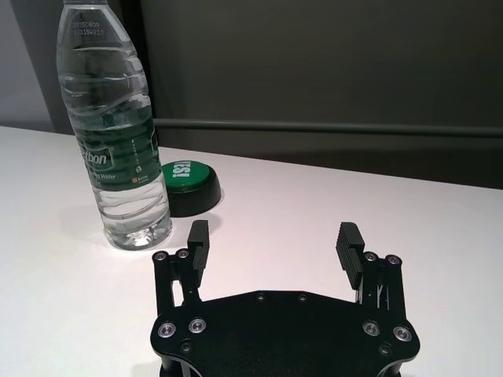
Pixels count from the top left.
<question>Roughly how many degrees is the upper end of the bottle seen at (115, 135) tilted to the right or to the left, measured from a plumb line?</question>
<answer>0 degrees.</answer>
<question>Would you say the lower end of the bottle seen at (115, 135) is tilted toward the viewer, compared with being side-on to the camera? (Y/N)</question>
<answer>N</answer>
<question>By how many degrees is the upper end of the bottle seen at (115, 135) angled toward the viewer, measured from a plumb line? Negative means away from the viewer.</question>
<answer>-2</answer>
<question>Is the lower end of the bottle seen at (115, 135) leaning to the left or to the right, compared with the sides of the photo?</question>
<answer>Right.</answer>
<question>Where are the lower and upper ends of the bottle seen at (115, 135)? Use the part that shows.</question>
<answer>(141, 249) and (83, 0)</answer>
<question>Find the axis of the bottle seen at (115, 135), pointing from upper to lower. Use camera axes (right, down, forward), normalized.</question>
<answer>[0.01, 0.88, 0.47]</answer>
